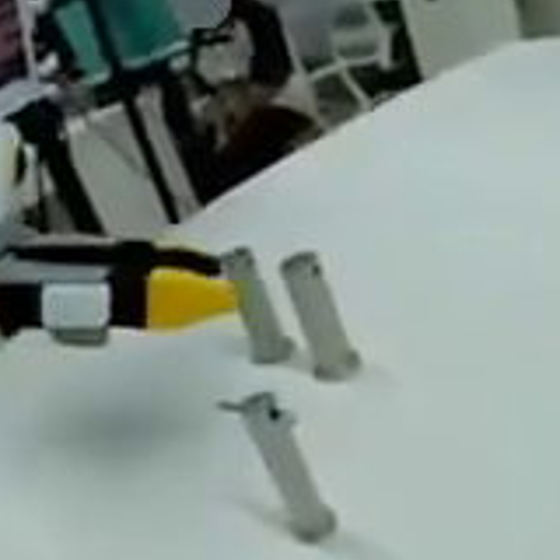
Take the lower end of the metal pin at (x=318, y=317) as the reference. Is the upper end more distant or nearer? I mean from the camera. Nearer.
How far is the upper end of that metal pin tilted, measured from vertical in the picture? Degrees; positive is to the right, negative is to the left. -20
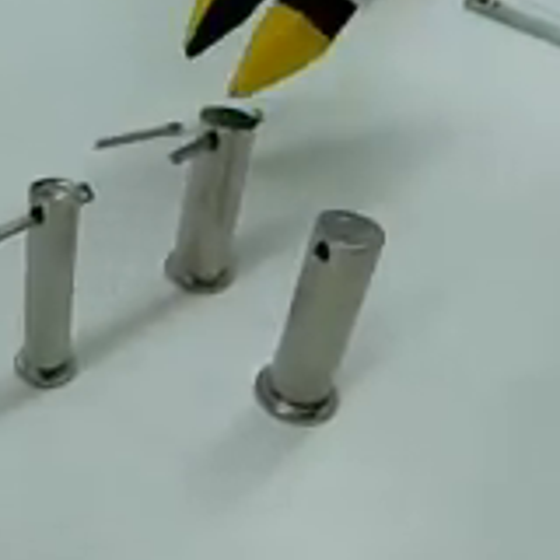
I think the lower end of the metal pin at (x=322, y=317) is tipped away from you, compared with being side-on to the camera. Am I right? Yes.
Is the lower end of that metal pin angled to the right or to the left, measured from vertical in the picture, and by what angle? 19 deg left.
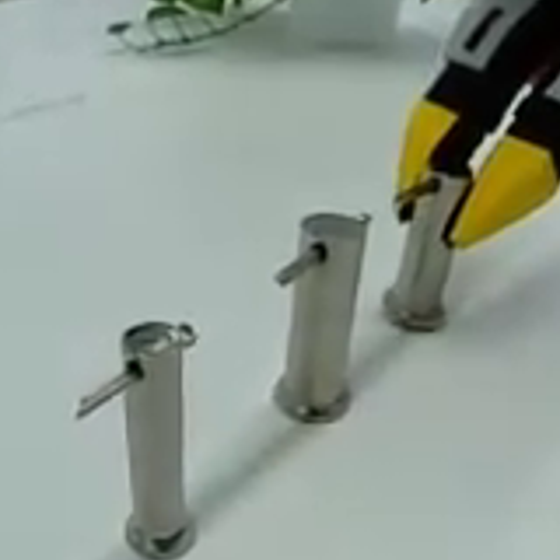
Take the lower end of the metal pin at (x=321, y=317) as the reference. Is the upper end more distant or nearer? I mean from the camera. Nearer.
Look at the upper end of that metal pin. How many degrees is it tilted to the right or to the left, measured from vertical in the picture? 7 deg right.
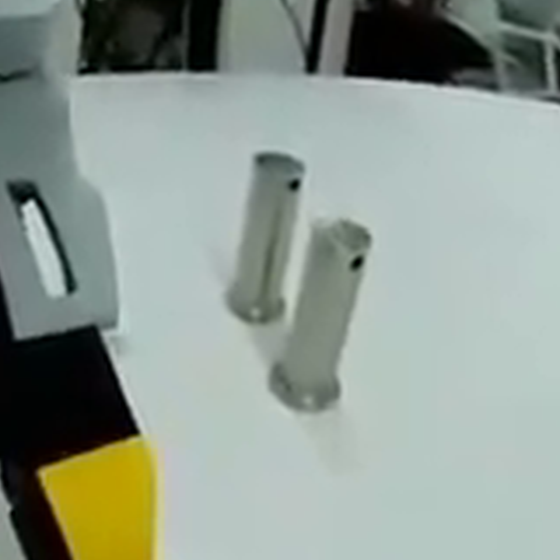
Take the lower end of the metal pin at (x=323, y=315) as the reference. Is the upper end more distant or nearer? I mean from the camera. Nearer.
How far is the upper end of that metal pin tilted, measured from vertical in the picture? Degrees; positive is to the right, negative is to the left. 14
